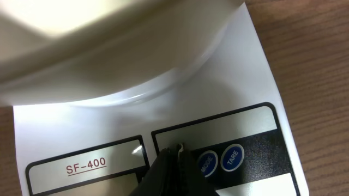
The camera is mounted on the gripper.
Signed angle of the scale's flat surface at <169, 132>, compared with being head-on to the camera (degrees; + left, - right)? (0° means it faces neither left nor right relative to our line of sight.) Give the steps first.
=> Normal (right, down, forward): (-0.07, -0.09, -0.99)
Result: 5
